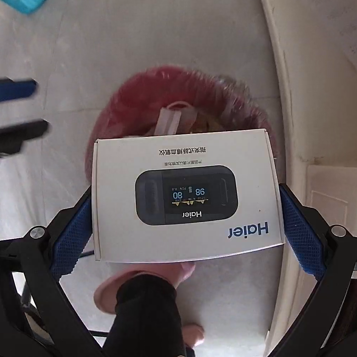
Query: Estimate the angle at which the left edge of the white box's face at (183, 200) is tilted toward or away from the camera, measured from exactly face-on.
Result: toward the camera by 1°
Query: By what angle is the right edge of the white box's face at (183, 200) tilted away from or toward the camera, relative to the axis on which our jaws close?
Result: away from the camera by 2°
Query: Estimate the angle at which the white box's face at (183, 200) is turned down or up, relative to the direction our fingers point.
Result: up by 37°
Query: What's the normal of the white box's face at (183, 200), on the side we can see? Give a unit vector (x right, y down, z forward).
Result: [0.00, -0.15, -0.99]
